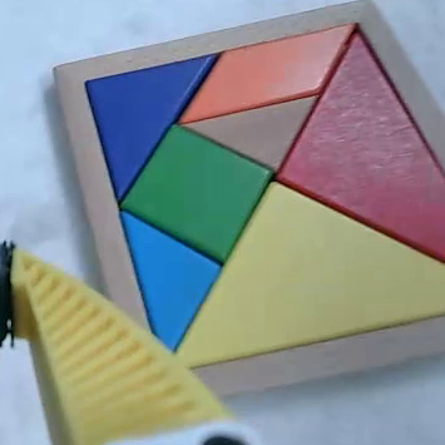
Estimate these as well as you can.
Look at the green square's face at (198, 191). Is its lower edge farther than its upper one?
no
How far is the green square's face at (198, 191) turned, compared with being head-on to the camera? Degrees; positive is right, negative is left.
8
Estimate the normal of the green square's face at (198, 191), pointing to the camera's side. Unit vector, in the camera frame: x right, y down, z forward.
[0.17, -0.37, -0.91]
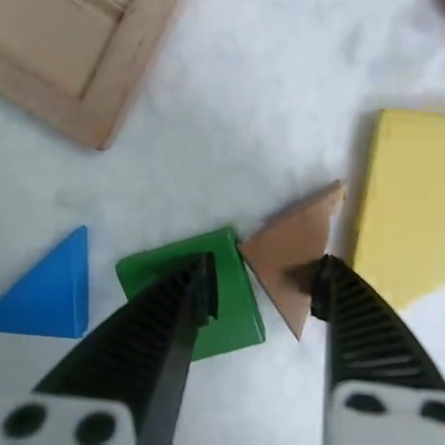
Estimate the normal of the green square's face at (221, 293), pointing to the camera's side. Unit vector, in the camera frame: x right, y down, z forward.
[-0.15, 0.24, -0.96]
